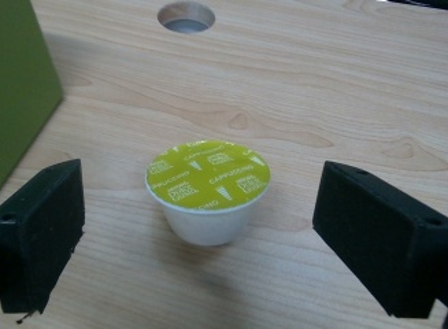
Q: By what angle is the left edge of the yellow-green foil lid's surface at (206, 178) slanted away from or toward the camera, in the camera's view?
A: 2 degrees away from the camera
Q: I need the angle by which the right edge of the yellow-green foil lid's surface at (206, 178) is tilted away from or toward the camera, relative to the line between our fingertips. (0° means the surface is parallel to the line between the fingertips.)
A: 6 degrees toward the camera
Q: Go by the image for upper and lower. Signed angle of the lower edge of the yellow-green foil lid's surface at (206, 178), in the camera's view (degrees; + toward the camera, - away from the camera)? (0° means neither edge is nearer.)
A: 50
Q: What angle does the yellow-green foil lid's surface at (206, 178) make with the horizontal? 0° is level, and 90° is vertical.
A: 21 degrees
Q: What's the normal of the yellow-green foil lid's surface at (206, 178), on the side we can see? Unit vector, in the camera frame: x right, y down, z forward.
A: (0.01, -0.79, -0.61)
